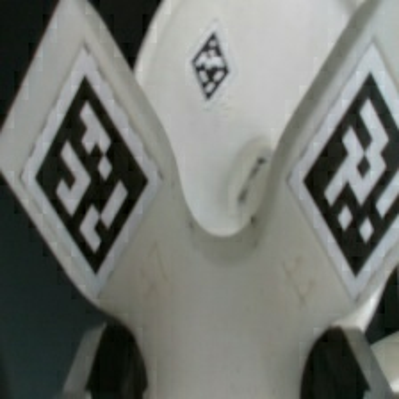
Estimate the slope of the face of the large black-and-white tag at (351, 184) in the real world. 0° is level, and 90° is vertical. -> 6 deg
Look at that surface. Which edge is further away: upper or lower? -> lower
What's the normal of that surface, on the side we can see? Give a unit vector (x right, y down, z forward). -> x=-0.06, y=0.31, z=-0.95
